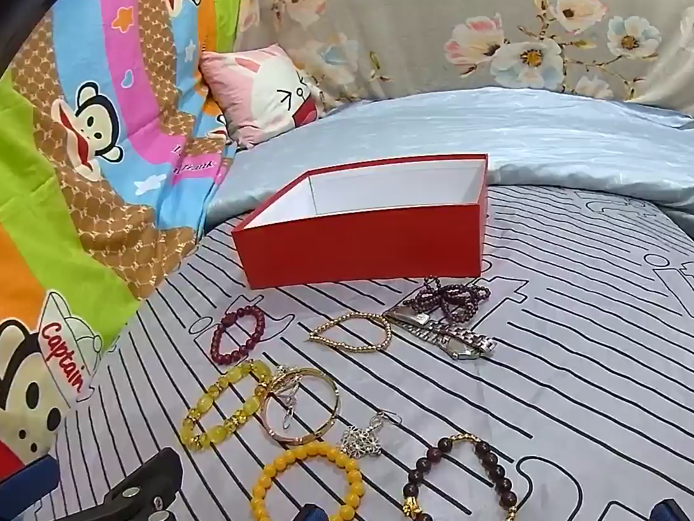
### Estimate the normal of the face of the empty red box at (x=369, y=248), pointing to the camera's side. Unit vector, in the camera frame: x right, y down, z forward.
[-0.29, 0.49, -0.82]

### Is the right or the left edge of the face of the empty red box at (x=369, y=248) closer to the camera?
Right

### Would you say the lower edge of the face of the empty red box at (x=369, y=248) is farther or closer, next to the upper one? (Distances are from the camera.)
Farther

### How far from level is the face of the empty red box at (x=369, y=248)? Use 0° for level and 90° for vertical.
90°

